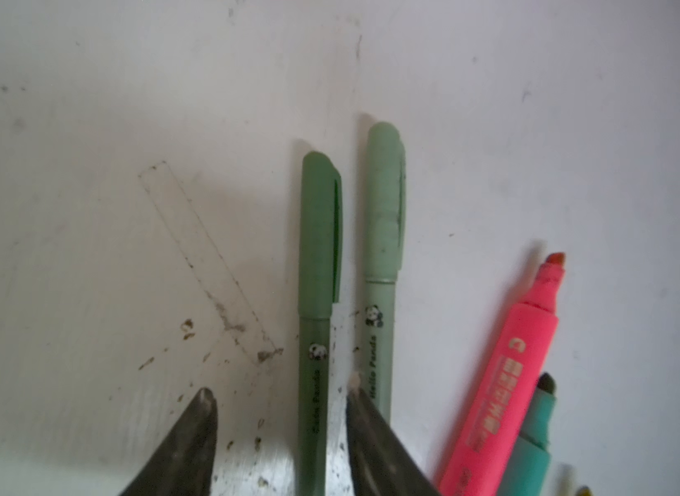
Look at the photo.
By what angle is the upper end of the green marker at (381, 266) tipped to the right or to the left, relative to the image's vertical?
3° right.
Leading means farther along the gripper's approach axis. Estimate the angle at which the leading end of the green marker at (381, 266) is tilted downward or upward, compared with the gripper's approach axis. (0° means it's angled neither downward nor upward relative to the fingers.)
61° up.
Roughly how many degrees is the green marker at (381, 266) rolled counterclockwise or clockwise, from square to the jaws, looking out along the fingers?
5° CW.
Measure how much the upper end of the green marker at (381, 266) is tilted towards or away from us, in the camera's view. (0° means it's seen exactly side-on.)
1° away.
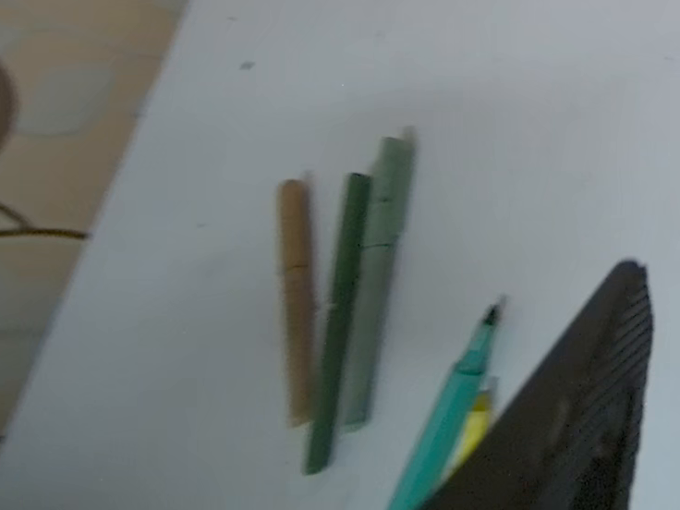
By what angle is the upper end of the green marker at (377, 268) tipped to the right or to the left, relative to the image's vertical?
9° right.
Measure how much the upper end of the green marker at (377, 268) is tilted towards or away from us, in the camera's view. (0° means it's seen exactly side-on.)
5° away.
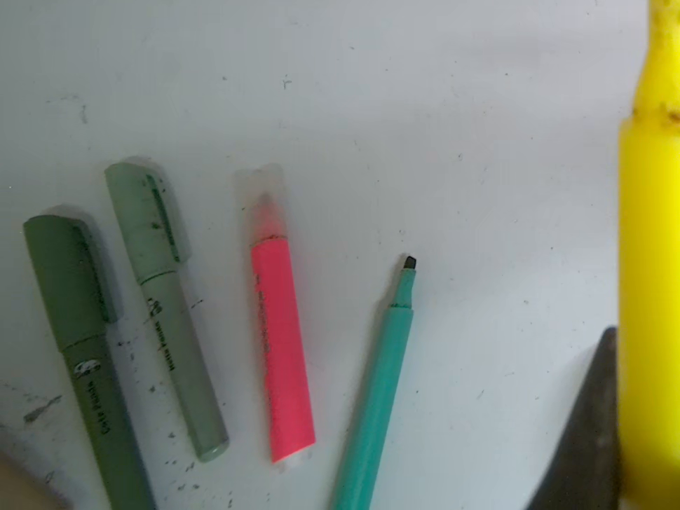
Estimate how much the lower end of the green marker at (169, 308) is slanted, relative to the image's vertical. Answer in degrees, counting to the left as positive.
-16
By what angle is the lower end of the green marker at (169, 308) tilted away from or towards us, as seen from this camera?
15° towards.
